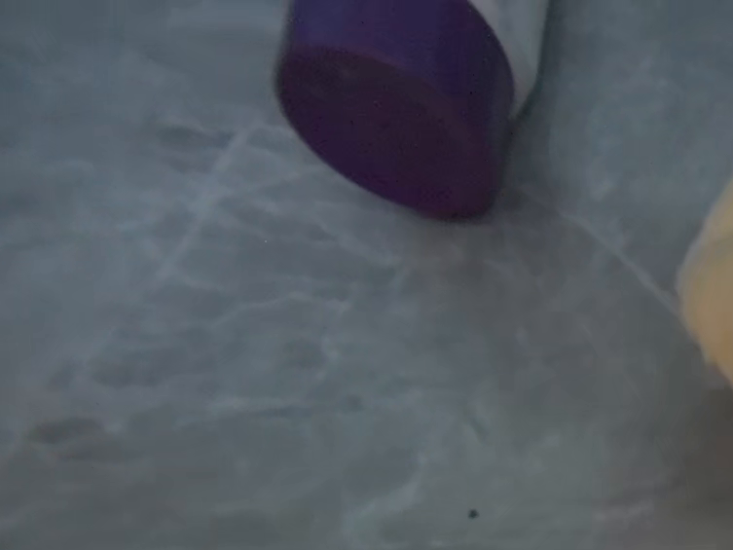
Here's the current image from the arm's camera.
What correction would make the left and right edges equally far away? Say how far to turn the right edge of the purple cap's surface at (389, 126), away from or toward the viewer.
Turn it away from the viewer by 17 degrees
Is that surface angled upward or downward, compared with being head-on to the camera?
Down
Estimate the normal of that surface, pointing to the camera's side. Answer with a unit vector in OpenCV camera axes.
[-0.22, 0.71, -0.67]
